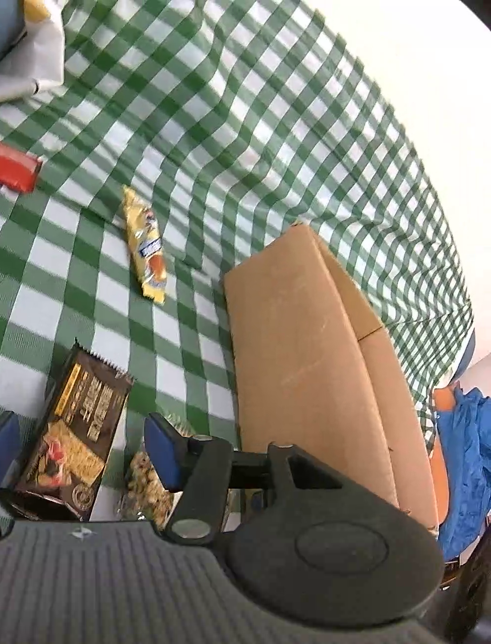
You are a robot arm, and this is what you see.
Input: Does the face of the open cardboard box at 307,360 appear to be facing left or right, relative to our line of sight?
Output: Left.
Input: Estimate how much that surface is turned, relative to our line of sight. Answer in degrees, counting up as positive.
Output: 27
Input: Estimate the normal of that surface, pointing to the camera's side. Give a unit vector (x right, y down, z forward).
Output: [-0.61, -0.46, -0.65]
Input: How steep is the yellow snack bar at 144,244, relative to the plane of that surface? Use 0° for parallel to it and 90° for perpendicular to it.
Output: 27 deg.
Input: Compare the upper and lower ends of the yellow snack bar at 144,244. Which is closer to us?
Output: Lower.
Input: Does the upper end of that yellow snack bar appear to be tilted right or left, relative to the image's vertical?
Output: Left.
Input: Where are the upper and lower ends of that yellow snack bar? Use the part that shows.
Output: 130,184 and 157,304
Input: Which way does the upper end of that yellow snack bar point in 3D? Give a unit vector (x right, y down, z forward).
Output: [-0.23, -0.95, 0.19]
